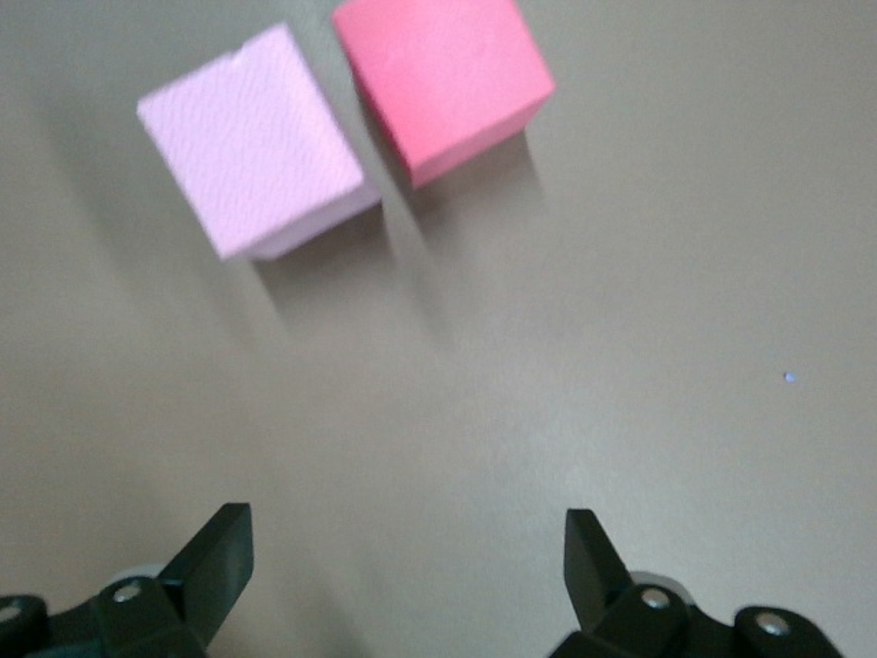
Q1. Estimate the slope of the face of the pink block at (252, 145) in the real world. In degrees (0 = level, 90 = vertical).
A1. 0 degrees.

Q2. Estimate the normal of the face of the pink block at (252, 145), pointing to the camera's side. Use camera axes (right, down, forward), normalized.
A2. [0.02, 0.13, -0.99]

